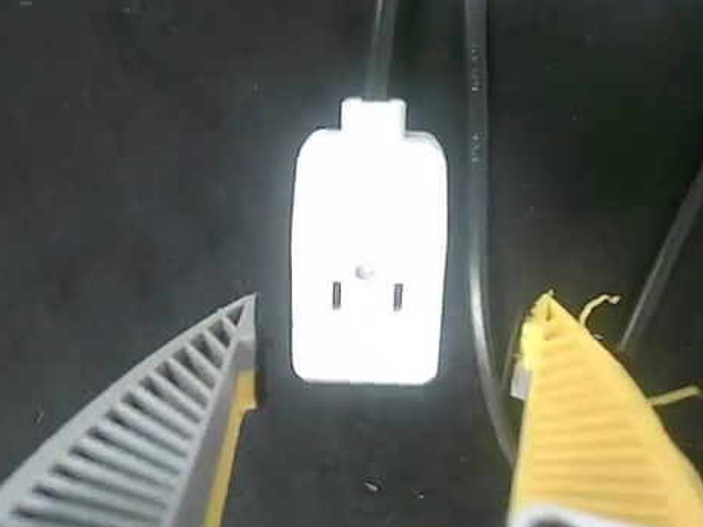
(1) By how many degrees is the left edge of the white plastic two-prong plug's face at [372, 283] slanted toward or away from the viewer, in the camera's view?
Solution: away by 1°
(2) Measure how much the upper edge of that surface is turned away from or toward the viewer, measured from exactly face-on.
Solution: toward by 22°
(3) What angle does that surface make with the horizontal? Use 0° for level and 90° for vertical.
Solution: 6°
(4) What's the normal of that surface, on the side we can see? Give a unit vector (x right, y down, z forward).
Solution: [-0.04, 0.34, -0.94]
